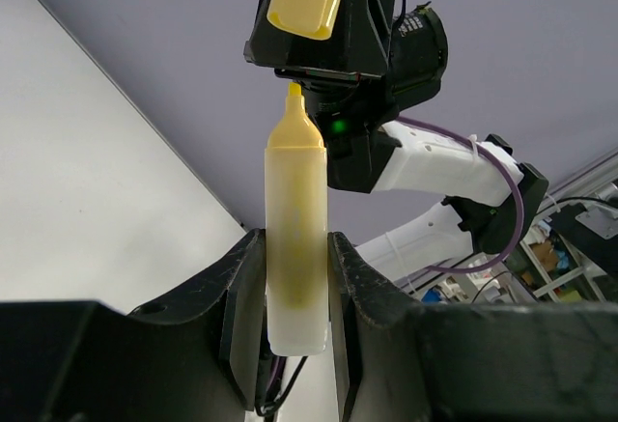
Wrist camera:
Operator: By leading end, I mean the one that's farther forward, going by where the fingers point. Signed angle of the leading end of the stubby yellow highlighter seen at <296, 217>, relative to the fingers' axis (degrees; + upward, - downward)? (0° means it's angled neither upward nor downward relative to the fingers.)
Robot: 43
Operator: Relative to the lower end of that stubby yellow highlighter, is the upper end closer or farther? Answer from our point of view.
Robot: Closer
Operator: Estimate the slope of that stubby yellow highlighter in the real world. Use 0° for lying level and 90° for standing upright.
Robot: 35 degrees
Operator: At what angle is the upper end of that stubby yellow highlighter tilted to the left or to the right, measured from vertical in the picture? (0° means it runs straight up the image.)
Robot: 1 degree to the left
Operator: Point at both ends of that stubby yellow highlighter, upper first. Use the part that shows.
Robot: <293, 83> and <299, 355>
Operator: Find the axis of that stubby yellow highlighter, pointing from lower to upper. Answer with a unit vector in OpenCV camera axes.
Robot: x=-0.02, y=-0.99, z=-0.11
